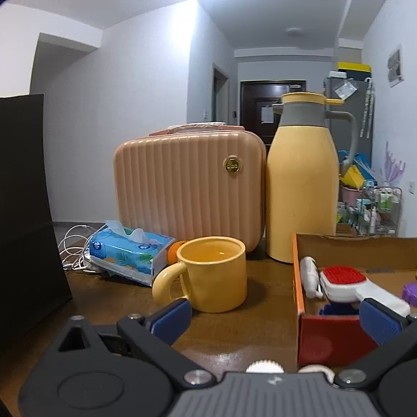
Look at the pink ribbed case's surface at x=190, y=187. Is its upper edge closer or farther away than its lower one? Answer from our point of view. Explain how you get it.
Normal (right, down, forward): x=-0.28, y=0.24, z=-0.93
Result: closer

